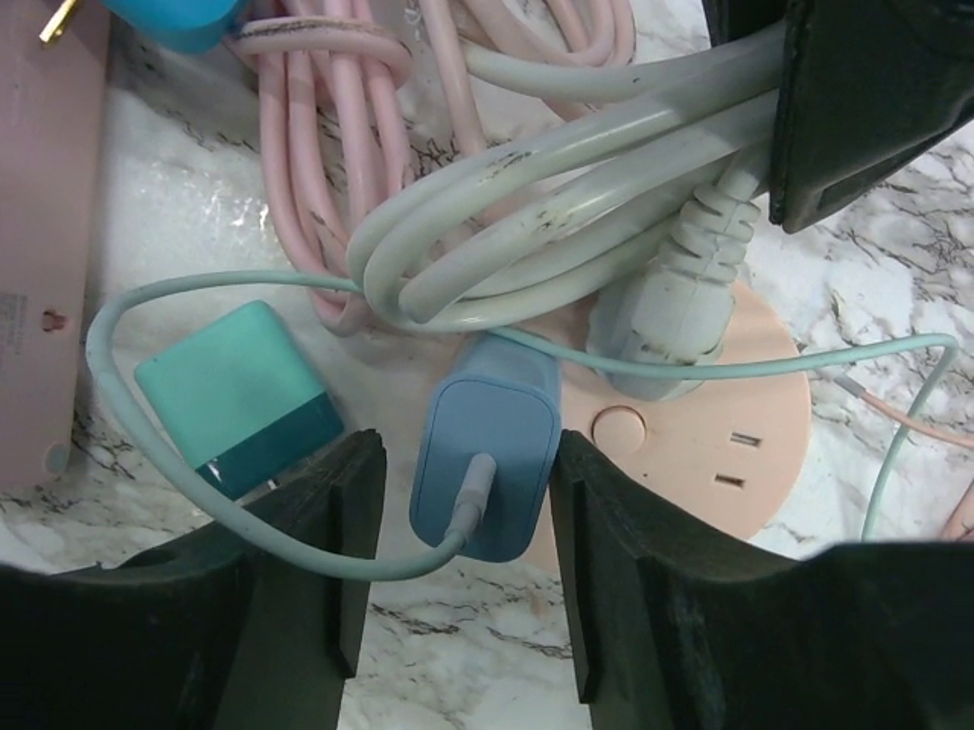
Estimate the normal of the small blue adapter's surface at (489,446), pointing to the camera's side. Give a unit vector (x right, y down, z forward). (-0.05, 0.15, -0.99)
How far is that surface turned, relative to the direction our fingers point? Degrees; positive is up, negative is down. 41
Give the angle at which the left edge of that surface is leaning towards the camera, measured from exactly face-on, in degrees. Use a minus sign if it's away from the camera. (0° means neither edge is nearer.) -3
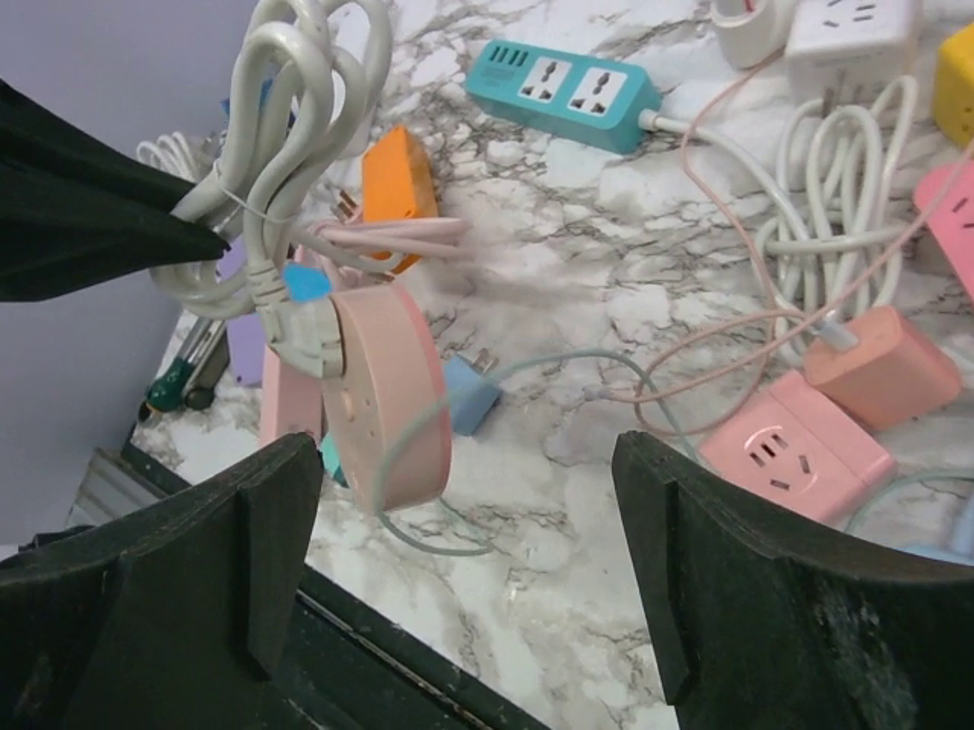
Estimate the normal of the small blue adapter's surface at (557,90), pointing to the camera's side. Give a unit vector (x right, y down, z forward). (-0.54, -0.24, -0.80)
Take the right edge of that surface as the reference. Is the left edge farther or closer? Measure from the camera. Farther.
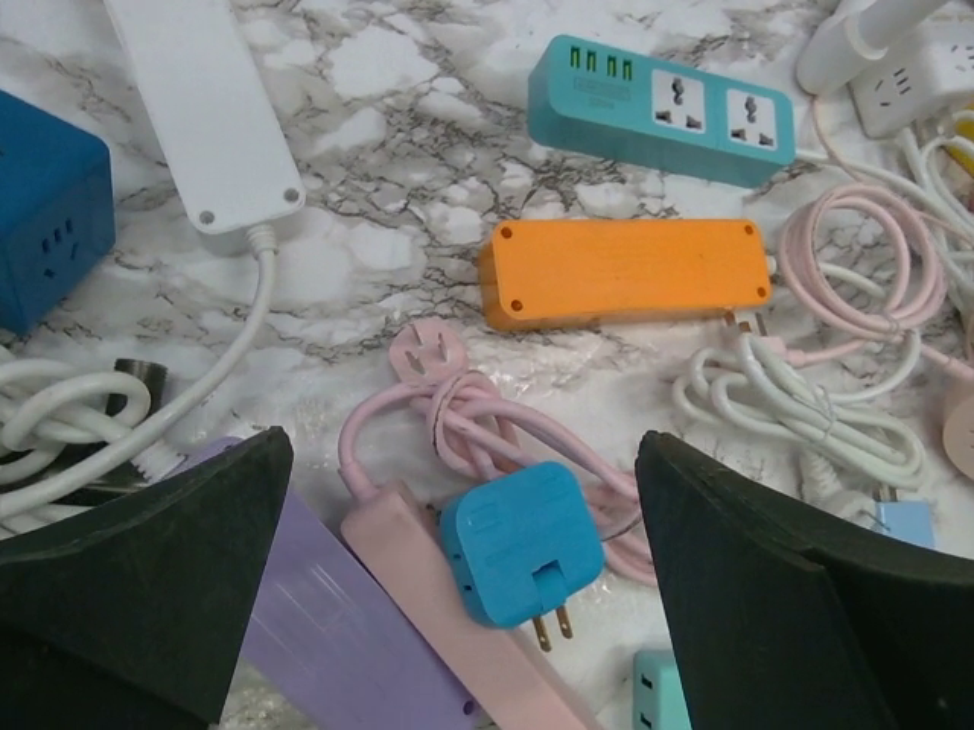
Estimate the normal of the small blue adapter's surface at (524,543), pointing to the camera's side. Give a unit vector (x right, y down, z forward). (0.49, -0.32, -0.81)
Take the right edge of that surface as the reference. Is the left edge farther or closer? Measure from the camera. Closer.
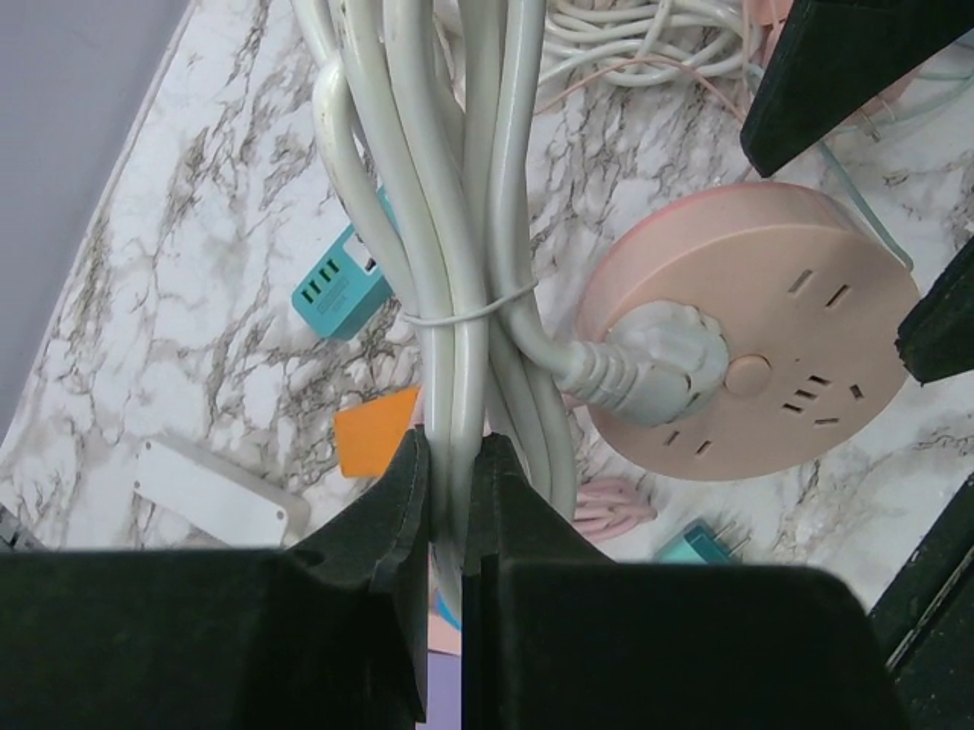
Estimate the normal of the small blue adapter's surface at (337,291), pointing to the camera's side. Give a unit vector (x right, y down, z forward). (-0.31, -0.02, -0.95)
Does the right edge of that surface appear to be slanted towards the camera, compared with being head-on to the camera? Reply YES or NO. YES
